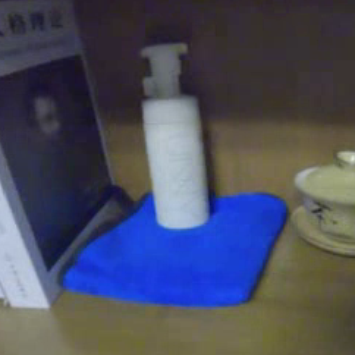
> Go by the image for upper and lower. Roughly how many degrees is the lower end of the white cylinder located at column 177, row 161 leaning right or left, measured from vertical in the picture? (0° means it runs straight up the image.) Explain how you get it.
Ends: lower column 184, row 228; upper column 169, row 96
Result: right by 6 degrees
